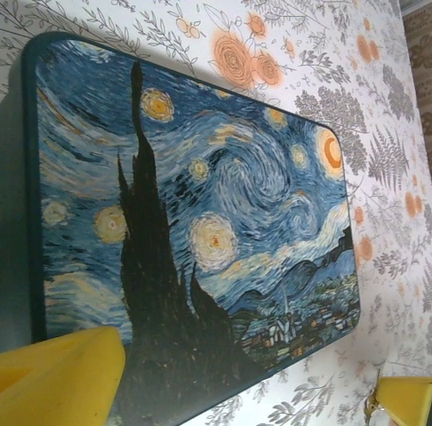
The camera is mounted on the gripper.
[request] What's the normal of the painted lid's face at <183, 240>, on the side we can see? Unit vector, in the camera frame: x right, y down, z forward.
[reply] [0.63, -0.14, -0.76]
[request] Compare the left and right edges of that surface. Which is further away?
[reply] Right
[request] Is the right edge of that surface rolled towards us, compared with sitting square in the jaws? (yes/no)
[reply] No
